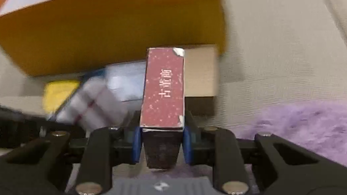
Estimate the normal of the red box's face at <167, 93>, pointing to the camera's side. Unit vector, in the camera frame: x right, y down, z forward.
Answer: [-0.01, -0.49, -0.87]
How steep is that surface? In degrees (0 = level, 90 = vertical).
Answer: 11°.
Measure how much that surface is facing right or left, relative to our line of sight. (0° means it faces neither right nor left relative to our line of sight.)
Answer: 2° left.
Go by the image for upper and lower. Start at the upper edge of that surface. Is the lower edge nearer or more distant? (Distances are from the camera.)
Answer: Nearer.
